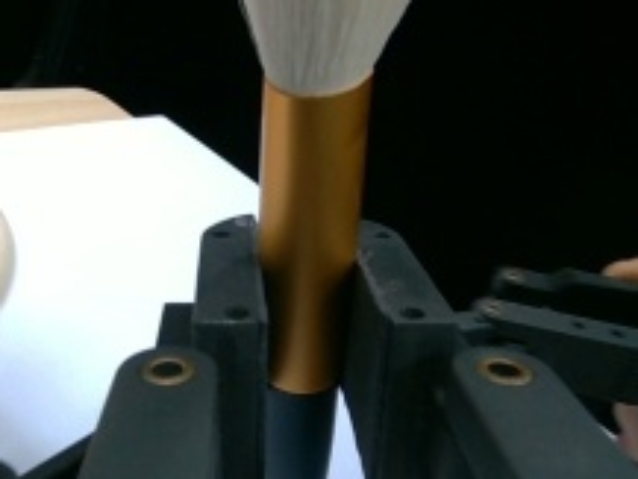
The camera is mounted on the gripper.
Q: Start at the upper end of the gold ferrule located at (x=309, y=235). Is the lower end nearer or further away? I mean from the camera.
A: Further away.
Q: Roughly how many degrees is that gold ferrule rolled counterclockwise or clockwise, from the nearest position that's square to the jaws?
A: 0 degrees.
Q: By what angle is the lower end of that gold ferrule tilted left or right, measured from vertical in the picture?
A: Left by 2 degrees.
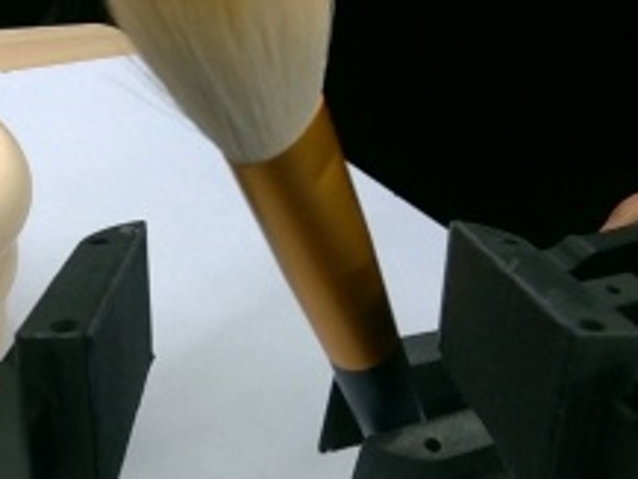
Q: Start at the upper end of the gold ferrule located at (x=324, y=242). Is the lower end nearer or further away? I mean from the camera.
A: Further away.
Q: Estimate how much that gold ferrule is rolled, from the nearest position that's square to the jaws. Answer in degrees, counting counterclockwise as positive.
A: 21
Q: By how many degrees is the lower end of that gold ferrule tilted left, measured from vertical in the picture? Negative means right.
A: -21
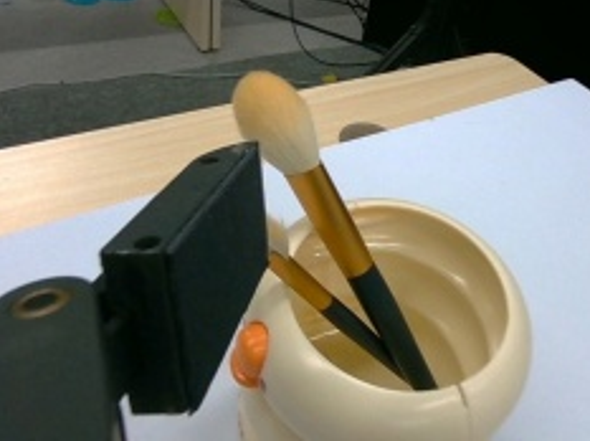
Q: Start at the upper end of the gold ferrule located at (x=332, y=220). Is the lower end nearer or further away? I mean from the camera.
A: Further away.
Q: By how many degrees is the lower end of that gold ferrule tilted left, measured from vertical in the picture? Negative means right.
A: -30
